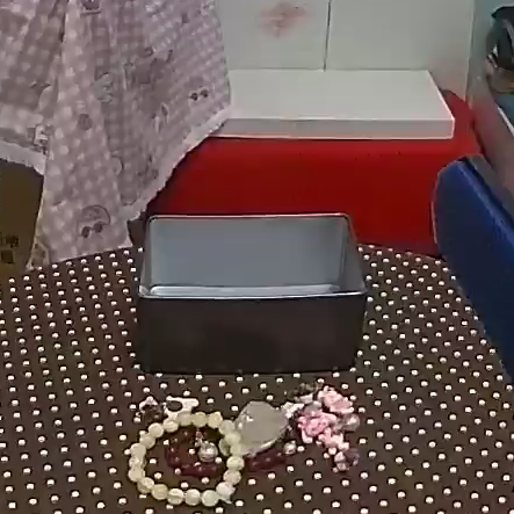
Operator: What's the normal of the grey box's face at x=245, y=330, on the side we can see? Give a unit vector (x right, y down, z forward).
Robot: [0.05, 0.59, -0.81]
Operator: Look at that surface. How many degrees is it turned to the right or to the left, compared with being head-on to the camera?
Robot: Right by 2°.
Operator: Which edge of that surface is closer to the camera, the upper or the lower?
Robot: Upper.
